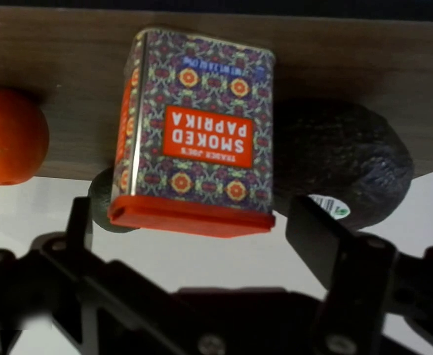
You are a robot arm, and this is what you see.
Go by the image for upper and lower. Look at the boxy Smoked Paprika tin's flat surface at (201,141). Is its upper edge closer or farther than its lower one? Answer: farther
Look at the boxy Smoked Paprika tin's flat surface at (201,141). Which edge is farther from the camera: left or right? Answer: right
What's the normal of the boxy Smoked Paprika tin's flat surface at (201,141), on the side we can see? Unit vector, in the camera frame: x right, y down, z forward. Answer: (0.41, -0.19, -0.89)
